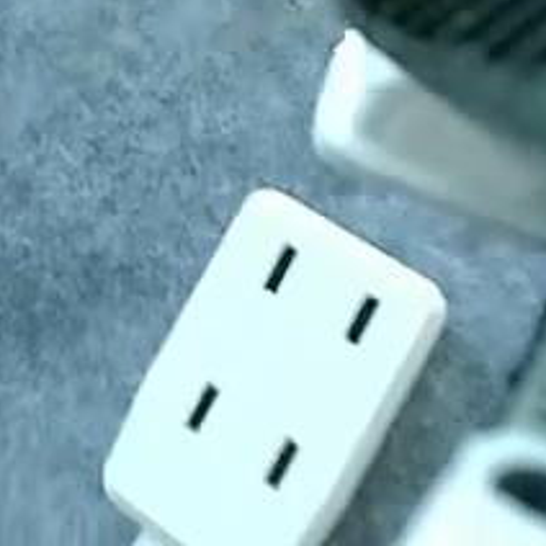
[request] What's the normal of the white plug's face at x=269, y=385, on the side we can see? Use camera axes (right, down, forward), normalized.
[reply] (-0.10, -0.04, -0.99)
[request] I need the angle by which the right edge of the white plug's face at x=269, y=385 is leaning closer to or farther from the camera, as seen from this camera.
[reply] closer by 6 degrees
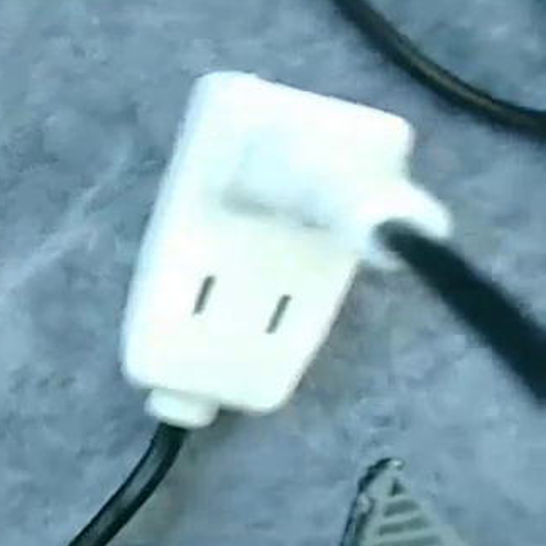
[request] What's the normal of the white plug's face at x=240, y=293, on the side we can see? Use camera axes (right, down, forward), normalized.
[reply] (0.15, 0.36, -0.92)
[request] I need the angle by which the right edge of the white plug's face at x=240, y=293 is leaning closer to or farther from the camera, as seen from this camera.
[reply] farther by 7 degrees
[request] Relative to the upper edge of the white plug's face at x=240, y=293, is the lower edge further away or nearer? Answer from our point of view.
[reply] further away
